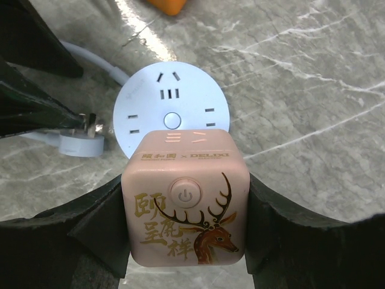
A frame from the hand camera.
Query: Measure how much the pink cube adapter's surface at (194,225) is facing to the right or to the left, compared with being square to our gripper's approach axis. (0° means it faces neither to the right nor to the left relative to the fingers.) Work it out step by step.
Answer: Normal (right, down, forward): [0.00, 0.24, -0.97]
Fingers: [0.02, -0.77, 0.64]
Result: 2° right
